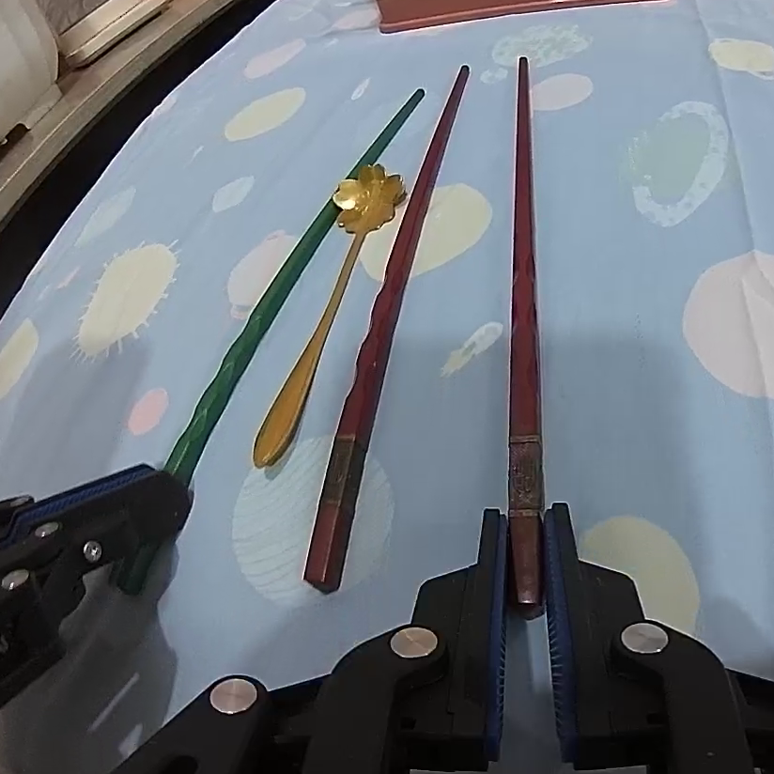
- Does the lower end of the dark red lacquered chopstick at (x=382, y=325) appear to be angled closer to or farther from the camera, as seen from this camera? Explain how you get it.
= Ends: lower (x=320, y=590); upper (x=466, y=66)
Axis, upper to lower (right, down, forward): (-0.20, 0.84, -0.50)
Result: closer to the camera
